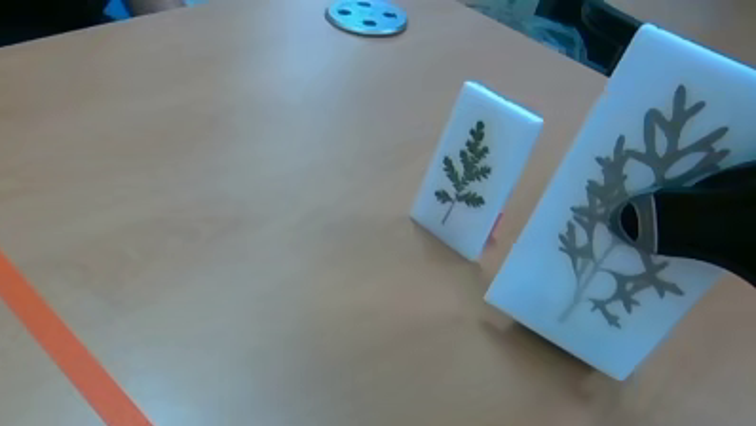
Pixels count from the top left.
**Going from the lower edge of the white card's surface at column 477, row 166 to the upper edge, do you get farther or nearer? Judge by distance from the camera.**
Nearer

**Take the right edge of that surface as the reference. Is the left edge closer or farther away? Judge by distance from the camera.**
Farther away

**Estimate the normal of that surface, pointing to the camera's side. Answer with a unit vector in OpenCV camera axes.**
[-0.61, 0.26, -0.75]

